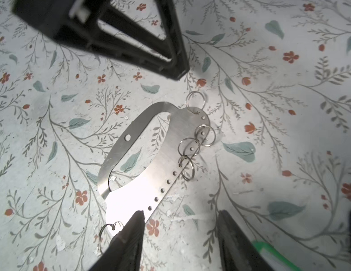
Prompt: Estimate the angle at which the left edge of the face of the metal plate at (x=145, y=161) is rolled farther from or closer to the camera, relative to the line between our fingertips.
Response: 9 deg farther from the camera

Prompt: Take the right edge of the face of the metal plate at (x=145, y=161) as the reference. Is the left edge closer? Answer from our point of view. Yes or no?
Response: no

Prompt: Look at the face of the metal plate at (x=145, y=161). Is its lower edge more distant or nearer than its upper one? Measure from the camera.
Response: nearer

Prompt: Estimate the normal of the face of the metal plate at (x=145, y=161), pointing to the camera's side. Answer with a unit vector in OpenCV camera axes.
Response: x=-0.19, y=-0.31, z=-0.93

